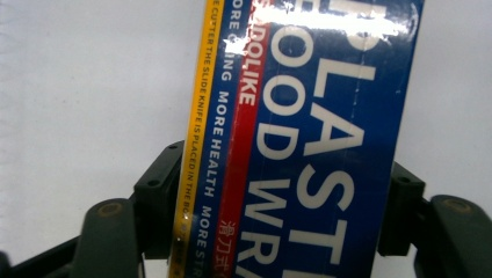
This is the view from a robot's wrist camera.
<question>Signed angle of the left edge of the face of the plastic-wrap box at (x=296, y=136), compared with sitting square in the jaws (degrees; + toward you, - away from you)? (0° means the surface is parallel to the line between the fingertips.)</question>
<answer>-4</answer>
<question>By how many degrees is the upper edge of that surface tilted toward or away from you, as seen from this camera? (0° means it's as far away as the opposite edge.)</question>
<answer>3° toward me</answer>
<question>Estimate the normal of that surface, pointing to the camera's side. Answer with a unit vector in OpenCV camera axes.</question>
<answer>(-0.06, 0.07, -1.00)</answer>
